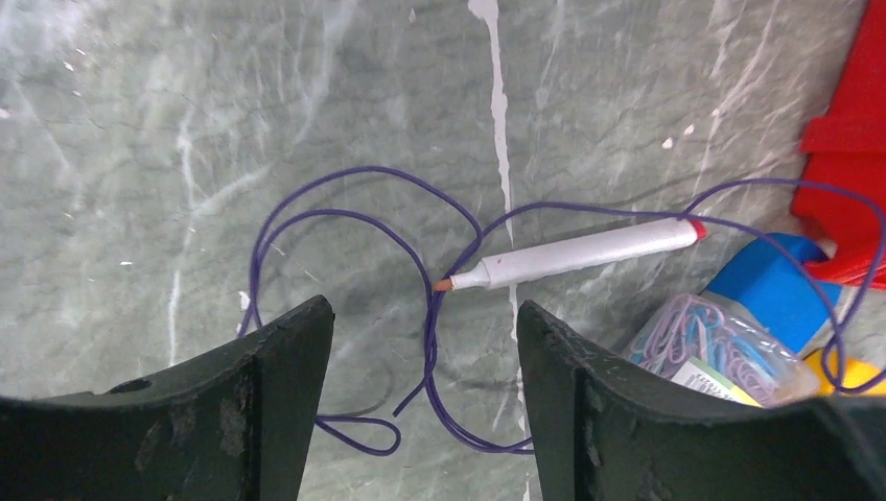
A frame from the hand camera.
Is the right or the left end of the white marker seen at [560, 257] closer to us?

left

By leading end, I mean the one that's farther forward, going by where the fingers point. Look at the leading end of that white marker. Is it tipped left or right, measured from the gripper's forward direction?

right

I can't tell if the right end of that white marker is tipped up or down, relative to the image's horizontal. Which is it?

up

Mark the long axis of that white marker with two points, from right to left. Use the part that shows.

[704, 225] and [434, 285]

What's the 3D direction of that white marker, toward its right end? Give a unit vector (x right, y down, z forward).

(0.97, -0.21, 0.13)

